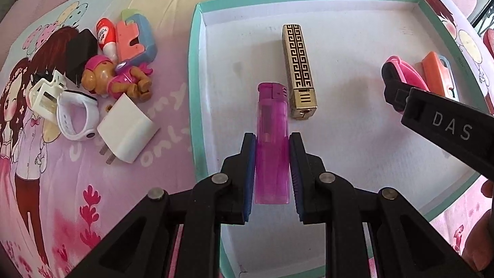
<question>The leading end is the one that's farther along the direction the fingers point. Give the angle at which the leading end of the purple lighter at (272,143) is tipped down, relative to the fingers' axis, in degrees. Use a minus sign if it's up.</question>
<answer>-53</answer>
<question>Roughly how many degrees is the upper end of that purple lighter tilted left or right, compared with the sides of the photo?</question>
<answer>0 deg</answer>
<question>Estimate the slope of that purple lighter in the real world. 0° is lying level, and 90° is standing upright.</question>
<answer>7 deg</answer>
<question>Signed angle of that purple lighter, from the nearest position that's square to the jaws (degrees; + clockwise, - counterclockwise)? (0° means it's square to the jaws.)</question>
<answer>0</answer>
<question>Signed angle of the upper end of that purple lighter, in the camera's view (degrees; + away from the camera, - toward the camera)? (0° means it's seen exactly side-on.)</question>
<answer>7</answer>
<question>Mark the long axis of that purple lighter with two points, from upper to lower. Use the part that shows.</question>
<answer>(272,82) and (272,204)</answer>
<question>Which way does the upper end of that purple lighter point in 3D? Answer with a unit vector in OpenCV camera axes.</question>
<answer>x=0.04, y=-0.99, z=0.13</answer>
